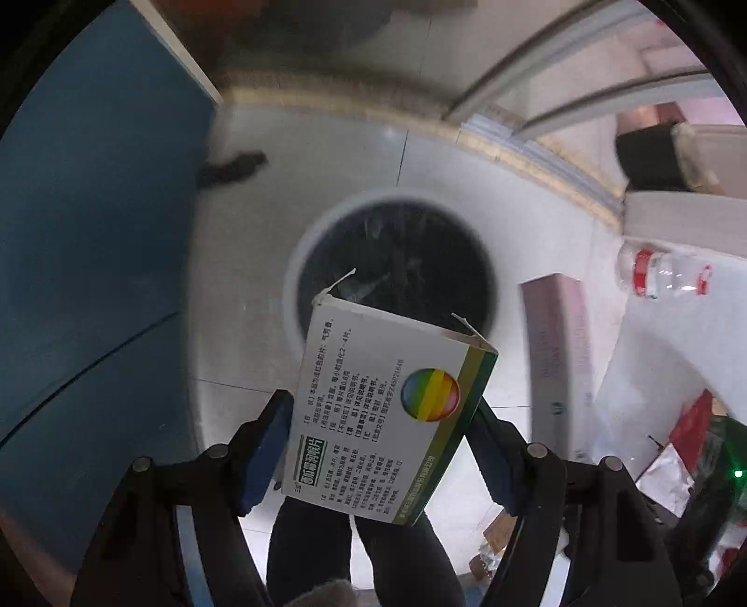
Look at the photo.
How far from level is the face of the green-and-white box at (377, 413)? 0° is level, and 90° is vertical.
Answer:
15°.
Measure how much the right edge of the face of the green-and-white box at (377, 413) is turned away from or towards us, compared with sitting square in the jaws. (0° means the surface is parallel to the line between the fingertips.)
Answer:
Towards us by 4°.
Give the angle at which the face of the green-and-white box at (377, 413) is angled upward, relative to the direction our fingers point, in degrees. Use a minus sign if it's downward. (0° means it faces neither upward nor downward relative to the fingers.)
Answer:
7
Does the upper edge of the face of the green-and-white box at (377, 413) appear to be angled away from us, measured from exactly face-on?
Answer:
Nope.
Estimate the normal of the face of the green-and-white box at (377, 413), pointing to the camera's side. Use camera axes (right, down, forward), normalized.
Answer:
x=-0.07, y=0.09, z=-0.99
